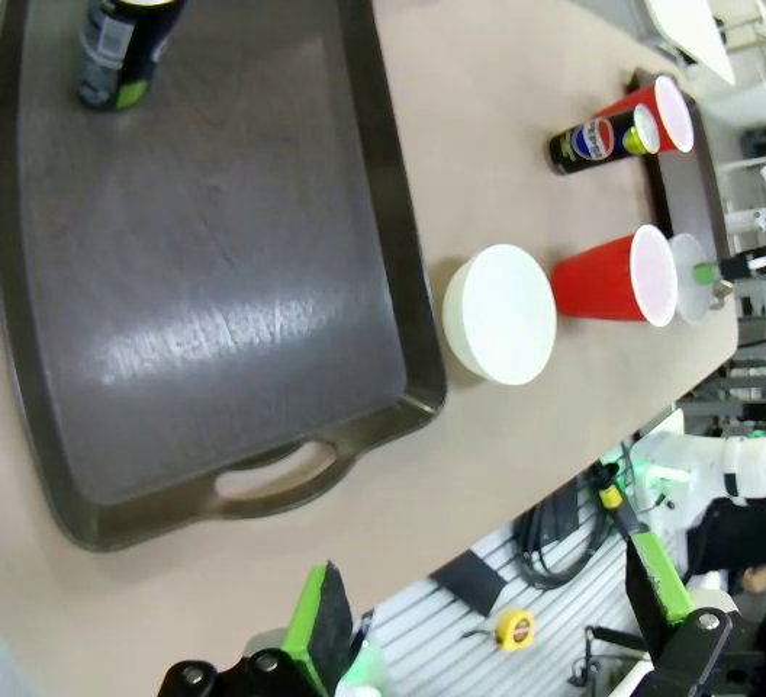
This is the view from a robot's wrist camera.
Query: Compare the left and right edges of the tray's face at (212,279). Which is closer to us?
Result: the left edge
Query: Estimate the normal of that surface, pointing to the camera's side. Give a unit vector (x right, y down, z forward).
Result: x=0.59, y=-0.05, z=-0.81
